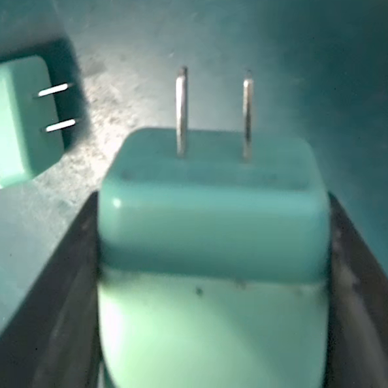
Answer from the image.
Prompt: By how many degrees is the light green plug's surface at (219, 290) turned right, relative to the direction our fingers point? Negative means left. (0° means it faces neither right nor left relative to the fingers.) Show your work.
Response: Normal (right, down, forward): x=-0.08, y=0.42, z=-0.90
Fingers: x=0.01, y=-0.78, z=0.63
Result: -5

